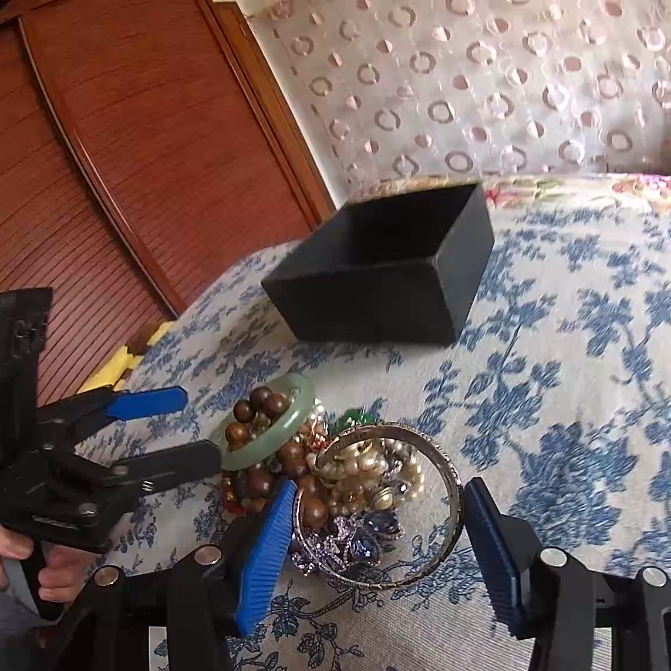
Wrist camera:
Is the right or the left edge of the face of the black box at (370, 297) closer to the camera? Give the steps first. Normal (right, down, forward): (-0.45, 0.67, -0.59)
Result: Right.
